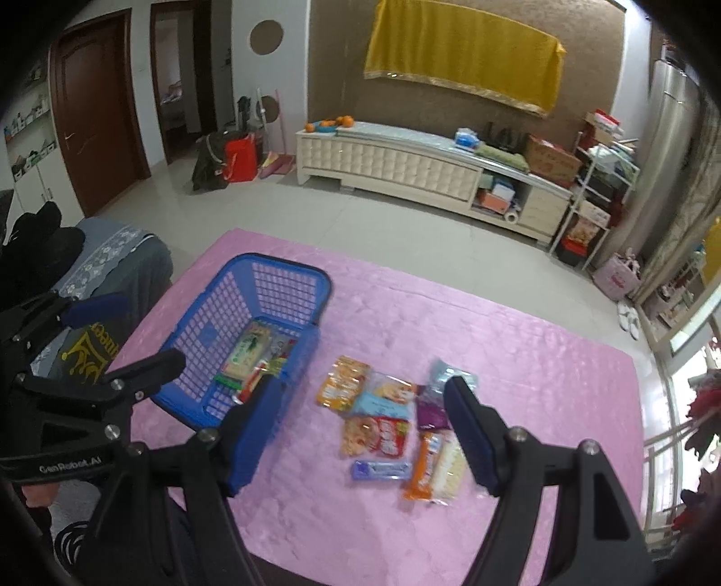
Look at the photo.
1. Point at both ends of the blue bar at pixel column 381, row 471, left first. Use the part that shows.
column 350, row 471 and column 411, row 469
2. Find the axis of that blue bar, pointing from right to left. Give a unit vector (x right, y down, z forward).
(-1.00, -0.05, -0.06)
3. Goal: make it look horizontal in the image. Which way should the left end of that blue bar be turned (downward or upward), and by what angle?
Turn it up by 2°
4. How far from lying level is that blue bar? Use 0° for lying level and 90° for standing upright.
1°
